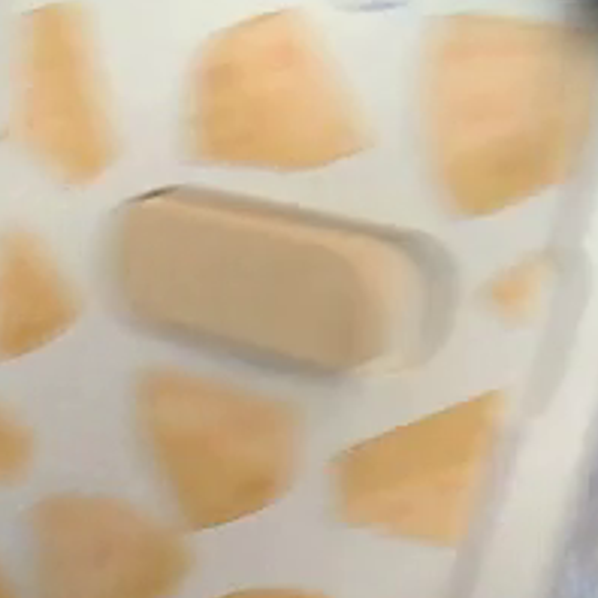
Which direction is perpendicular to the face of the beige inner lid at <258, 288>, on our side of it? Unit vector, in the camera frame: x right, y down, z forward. [-0.08, 0.17, -0.98]
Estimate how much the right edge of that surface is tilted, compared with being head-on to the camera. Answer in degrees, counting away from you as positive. -6
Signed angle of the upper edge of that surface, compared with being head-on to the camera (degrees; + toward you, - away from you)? 9
